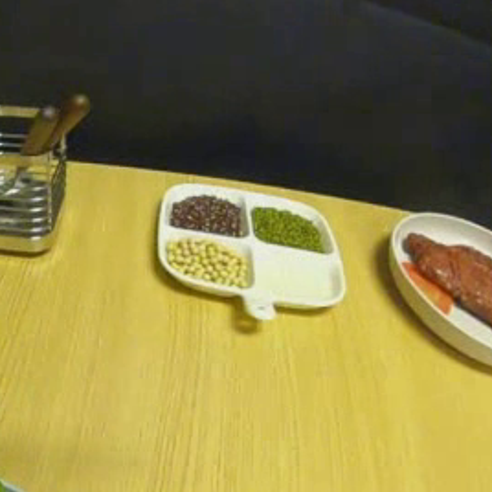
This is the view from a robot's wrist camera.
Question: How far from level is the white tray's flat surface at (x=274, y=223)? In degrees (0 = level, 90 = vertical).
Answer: 2 degrees

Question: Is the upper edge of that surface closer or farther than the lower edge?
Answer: farther

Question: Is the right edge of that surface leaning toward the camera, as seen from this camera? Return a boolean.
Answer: false

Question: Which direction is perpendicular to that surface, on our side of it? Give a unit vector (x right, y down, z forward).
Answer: x=0.24, y=-0.80, z=-0.56

